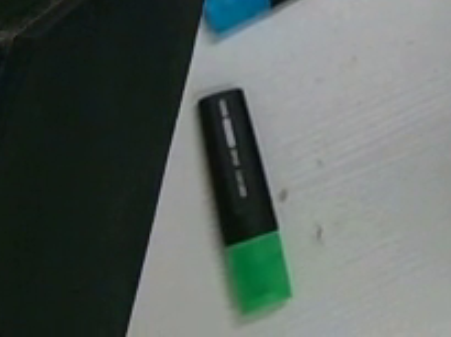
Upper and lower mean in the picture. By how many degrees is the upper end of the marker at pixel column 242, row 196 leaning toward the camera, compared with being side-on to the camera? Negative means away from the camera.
-1

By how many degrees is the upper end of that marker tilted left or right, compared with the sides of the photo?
Left by 12 deg.

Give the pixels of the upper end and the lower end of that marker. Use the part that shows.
column 220, row 92 and column 267, row 308

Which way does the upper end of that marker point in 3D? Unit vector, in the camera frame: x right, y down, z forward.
(-0.25, -0.97, 0.04)

